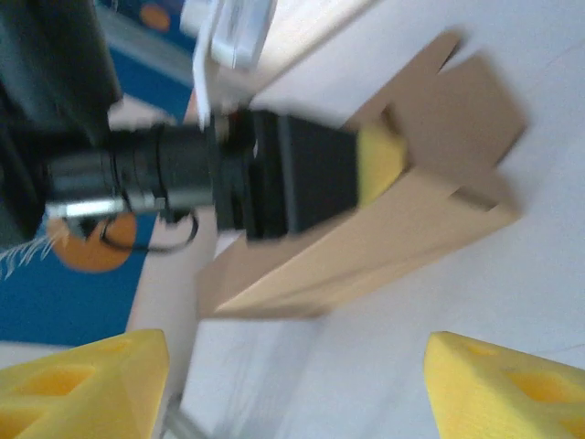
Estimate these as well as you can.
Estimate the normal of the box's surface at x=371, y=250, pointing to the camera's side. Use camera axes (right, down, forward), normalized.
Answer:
(0.20, 0.85, -0.49)
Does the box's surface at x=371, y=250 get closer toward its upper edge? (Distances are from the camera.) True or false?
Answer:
True.
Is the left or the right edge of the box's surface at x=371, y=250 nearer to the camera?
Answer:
Left.
